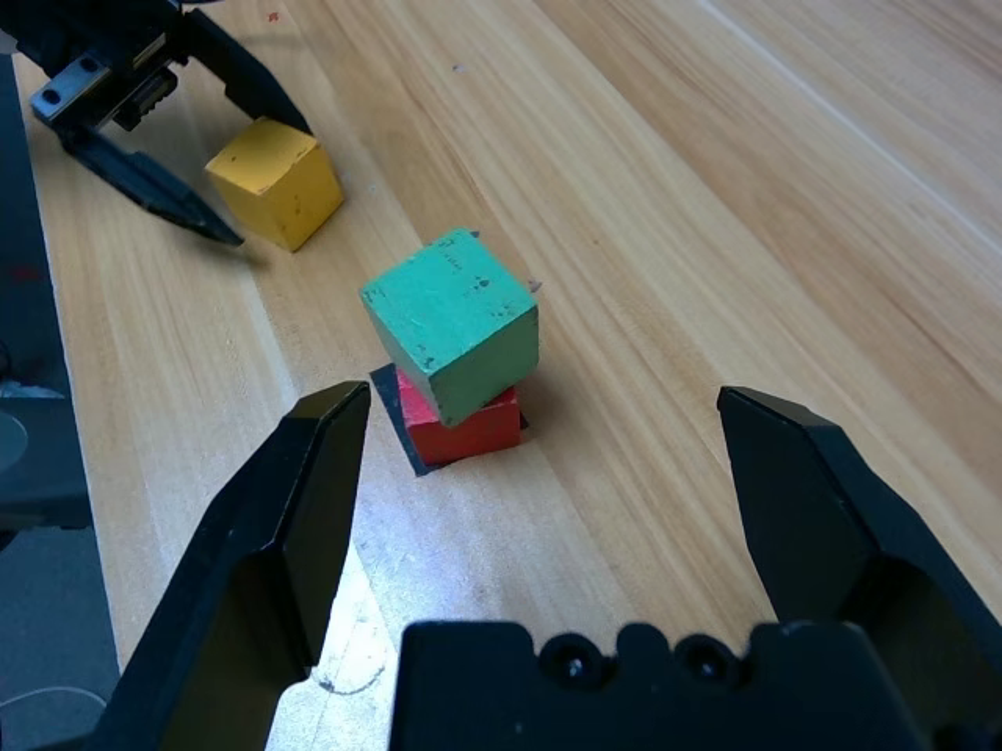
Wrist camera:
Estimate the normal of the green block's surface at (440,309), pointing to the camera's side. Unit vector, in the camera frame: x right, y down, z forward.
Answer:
(-0.09, -0.49, -0.86)
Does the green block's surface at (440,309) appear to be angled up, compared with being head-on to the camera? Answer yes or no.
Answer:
yes
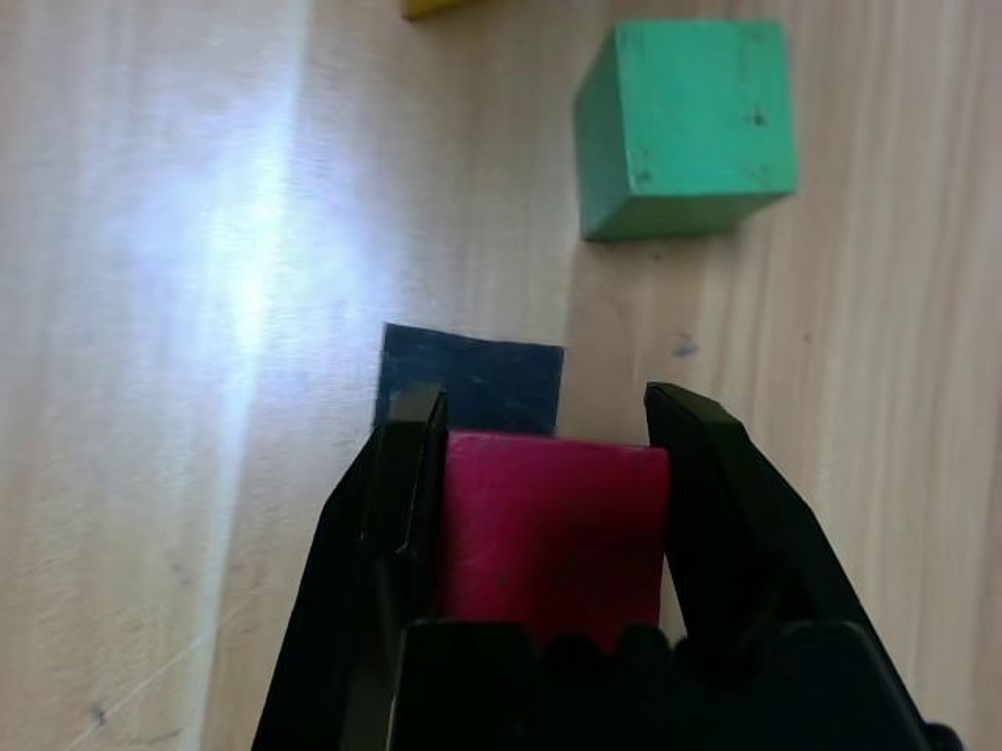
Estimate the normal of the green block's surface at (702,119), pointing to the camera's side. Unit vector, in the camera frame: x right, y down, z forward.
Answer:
(0.12, 0.00, -0.99)
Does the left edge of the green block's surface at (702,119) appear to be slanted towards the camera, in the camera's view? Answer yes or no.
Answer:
yes
